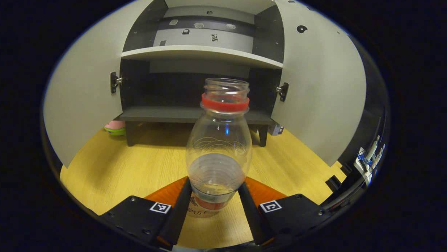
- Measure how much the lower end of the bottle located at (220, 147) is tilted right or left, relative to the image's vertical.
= Left by 7 deg
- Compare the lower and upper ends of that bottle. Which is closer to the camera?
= Upper
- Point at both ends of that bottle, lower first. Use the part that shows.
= (210, 214) and (228, 78)
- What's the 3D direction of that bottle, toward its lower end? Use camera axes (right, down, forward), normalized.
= x=-0.10, y=0.97, z=0.22
